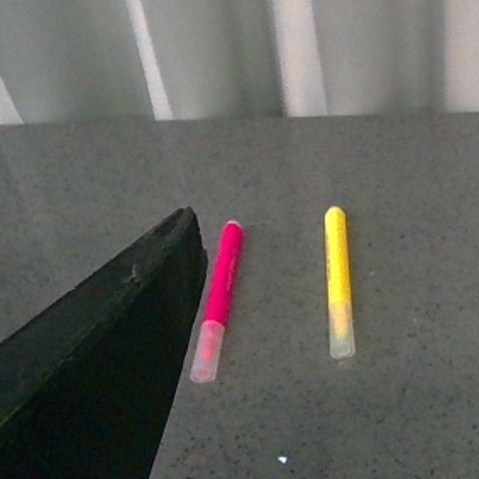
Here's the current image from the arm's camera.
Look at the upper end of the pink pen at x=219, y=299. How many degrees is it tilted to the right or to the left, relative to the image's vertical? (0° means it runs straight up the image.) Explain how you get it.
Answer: Ends: upper x=236, y=222; lower x=200, y=382
Result: to the right by 13 deg
